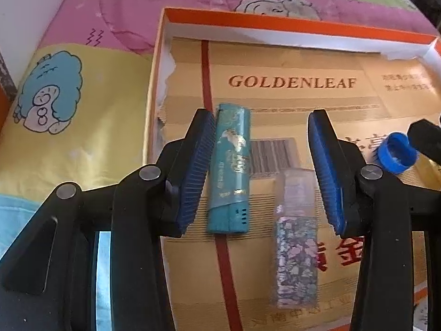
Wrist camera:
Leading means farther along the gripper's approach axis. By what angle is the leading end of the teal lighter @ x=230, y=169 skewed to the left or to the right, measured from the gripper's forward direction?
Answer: 1 degree right
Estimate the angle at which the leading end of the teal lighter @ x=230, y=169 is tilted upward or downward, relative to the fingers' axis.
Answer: 27 degrees up
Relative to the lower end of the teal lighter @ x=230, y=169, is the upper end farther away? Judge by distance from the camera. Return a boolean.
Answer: true
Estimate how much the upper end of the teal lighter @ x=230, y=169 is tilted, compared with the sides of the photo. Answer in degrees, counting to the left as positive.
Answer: -4
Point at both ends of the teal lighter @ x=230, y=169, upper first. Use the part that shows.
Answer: x=235, y=104 and x=226, y=234
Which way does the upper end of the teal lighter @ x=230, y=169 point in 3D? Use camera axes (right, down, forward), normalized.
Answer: (0.09, -0.92, 0.39)
